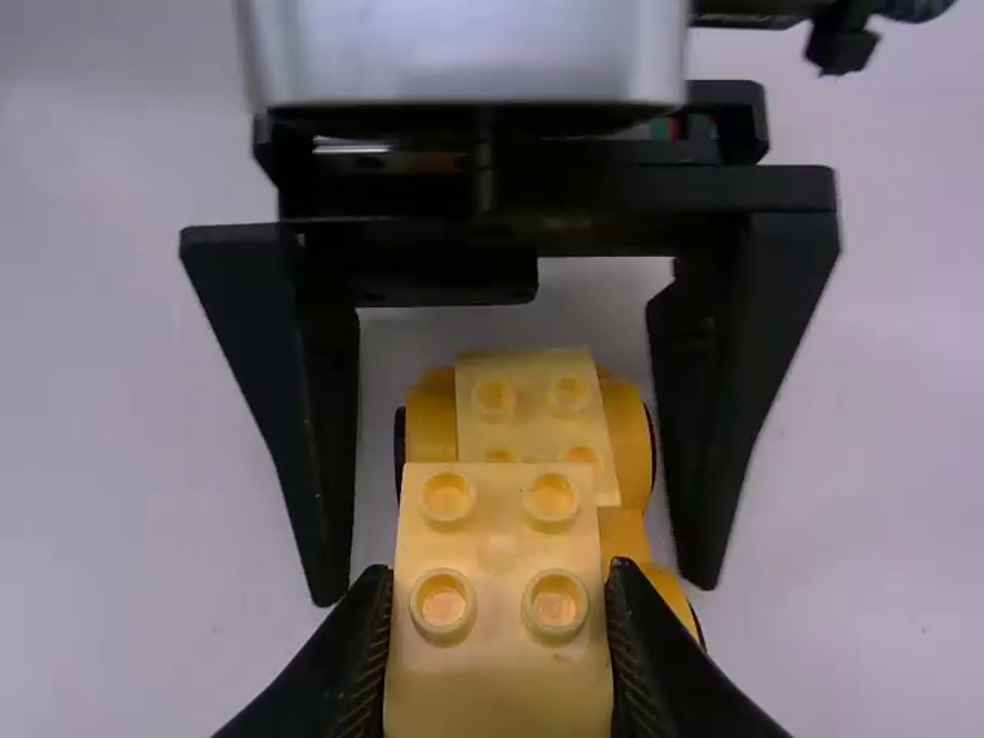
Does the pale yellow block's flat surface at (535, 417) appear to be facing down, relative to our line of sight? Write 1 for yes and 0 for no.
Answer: 0
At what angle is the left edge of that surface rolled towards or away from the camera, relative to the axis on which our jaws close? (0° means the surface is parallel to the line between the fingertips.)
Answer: 4° towards the camera
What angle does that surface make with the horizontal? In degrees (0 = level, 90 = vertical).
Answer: 3°
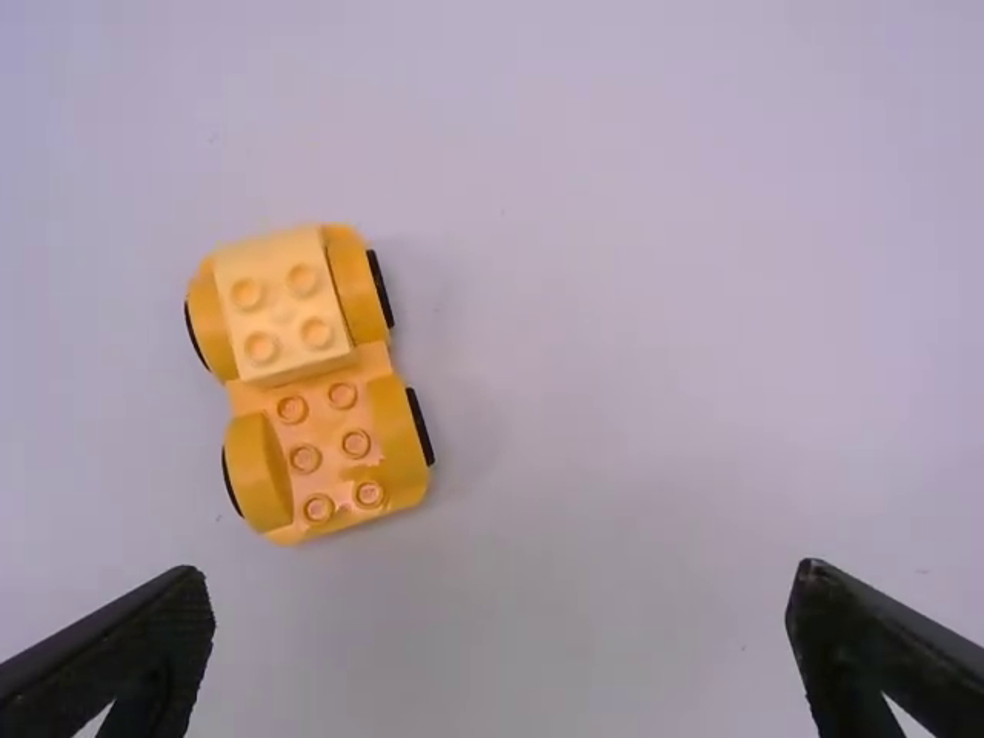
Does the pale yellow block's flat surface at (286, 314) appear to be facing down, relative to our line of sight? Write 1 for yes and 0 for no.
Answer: 0
